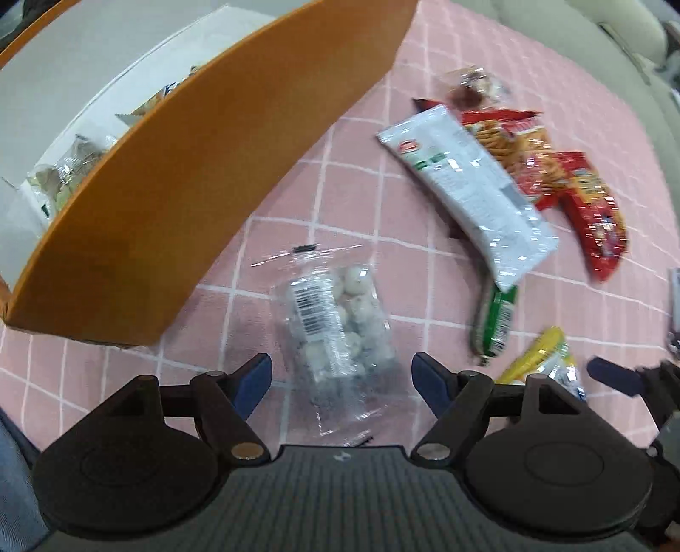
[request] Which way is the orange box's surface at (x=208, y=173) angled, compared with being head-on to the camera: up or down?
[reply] Down.
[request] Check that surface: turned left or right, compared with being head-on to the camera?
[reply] Right.
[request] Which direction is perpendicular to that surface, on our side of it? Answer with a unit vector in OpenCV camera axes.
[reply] (0.83, 0.55, -0.01)
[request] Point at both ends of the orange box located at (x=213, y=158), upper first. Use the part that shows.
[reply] (x=418, y=0) and (x=69, y=373)
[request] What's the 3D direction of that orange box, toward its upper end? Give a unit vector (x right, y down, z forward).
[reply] (0.54, -0.80, 0.26)
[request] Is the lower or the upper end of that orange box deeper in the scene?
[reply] The upper end.
